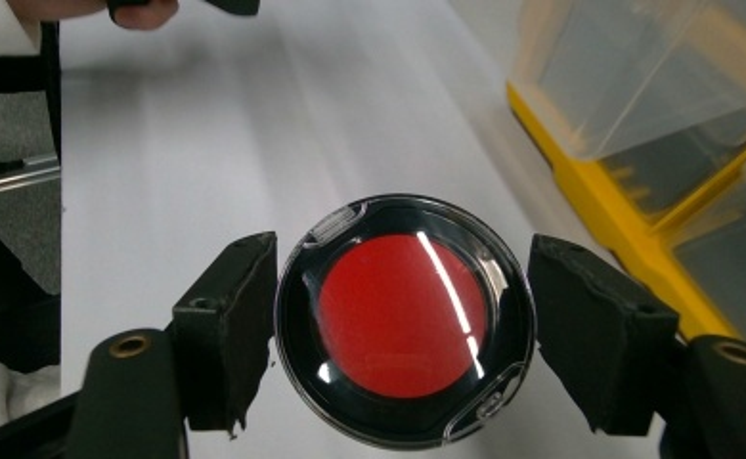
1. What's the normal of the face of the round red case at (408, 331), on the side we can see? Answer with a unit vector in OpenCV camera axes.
x=-0.01, y=-0.47, z=-0.88
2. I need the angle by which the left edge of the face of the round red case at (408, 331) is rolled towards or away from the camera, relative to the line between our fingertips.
Away from the camera by 2°.
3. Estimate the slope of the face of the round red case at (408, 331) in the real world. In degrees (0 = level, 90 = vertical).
2°.
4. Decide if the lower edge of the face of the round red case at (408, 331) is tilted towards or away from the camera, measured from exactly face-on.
Towards the camera.
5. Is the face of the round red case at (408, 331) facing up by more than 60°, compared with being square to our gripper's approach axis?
No.
